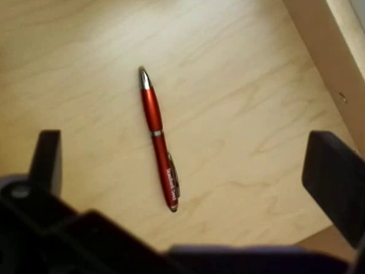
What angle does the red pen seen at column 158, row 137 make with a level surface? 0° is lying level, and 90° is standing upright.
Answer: 1°.
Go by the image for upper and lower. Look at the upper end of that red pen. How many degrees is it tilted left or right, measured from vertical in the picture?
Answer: 14° left.
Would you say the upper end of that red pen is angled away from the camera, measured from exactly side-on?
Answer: No.
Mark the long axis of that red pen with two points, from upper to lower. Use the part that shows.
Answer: column 141, row 66 and column 176, row 211
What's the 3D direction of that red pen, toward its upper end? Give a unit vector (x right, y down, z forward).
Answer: x=-0.19, y=-0.88, z=-0.45
